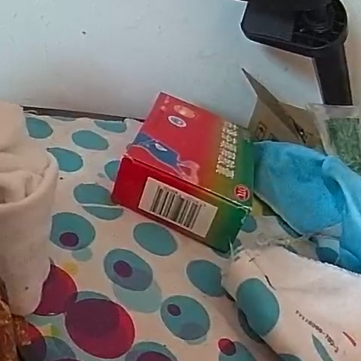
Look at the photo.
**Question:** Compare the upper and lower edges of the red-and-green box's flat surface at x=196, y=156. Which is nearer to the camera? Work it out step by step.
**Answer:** Normal (right, down, forward): x=0.33, y=-0.81, z=-0.49
Result: lower

